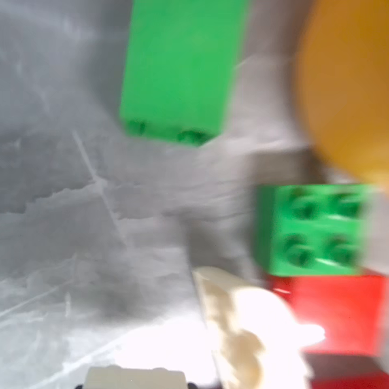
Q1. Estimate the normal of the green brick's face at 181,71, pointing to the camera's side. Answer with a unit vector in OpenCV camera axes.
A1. x=0.16, y=0.05, z=-0.99

